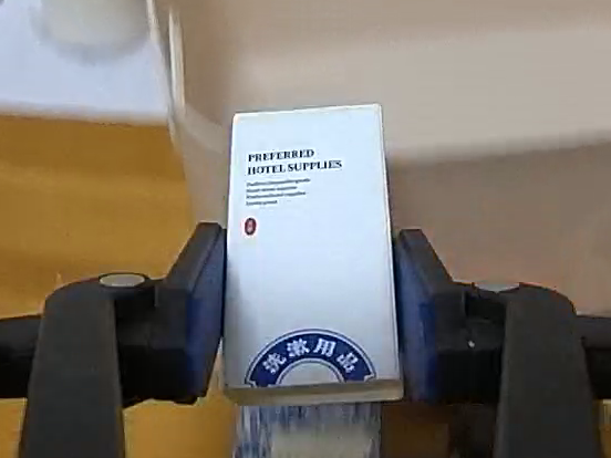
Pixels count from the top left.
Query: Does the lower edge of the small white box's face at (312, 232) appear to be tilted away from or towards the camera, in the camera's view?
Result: towards the camera
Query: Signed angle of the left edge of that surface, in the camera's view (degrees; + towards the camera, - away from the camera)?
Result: -4
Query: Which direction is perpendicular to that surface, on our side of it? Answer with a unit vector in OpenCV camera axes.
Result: (-0.06, -0.46, -0.88)
